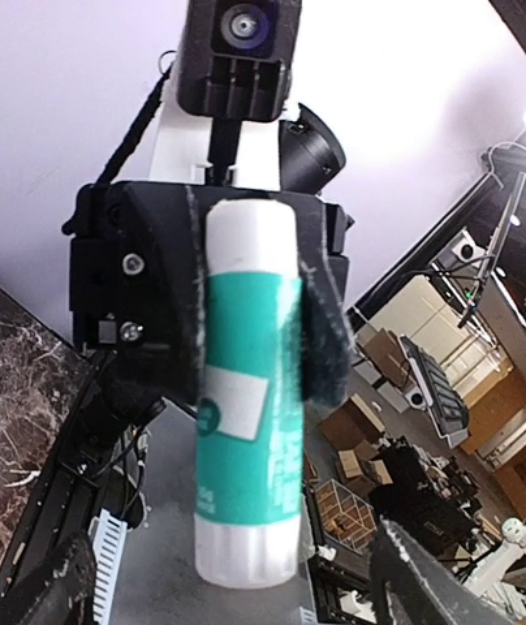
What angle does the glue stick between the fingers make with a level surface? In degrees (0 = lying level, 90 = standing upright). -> 39°
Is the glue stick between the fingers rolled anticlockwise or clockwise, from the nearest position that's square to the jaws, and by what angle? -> 1° clockwise
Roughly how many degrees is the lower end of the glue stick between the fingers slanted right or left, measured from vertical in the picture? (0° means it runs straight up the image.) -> 0°
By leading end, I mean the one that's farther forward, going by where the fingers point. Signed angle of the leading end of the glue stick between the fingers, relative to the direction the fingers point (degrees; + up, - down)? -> 58
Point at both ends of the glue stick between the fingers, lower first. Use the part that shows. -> column 251, row 588 and column 249, row 199
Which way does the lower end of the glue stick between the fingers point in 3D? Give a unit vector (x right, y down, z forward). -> x=0.01, y=0.99, z=-0.14
